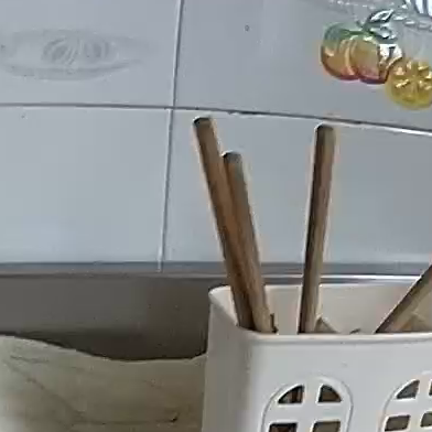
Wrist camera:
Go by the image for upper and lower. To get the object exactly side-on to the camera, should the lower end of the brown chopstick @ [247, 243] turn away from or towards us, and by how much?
turn it towards us by 36 degrees

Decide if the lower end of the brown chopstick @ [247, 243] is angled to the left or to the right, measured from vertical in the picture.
right

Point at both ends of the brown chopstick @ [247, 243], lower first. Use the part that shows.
[263, 334] and [231, 152]

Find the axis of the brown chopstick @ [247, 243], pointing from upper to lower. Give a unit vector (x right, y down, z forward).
[0.17, 0.83, 0.53]

